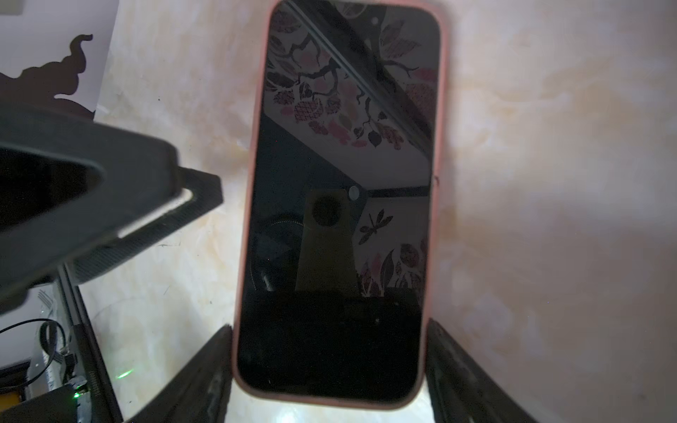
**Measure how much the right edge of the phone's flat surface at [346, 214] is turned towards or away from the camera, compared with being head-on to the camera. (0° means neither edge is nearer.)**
0 deg

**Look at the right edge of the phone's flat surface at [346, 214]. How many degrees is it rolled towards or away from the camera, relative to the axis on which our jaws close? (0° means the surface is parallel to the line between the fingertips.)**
towards the camera by 3 deg

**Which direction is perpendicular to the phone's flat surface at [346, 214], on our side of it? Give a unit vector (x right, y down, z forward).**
x=-0.03, y=-0.06, z=-1.00

